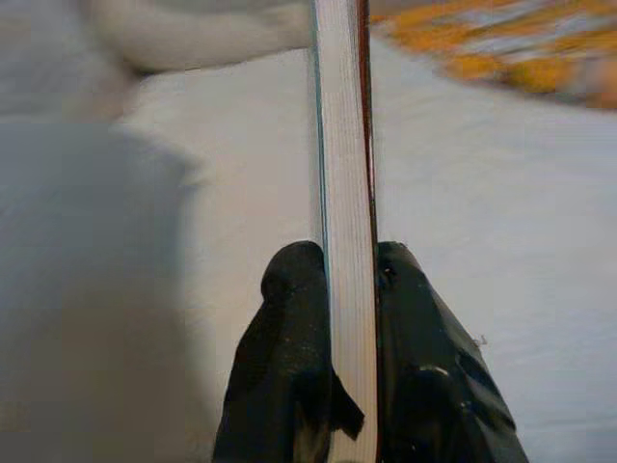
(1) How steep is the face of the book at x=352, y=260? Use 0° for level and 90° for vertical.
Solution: 30 degrees
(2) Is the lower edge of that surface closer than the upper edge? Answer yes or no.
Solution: Yes
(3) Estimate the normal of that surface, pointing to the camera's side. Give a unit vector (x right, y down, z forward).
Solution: x=-0.02, y=-0.35, z=-0.94
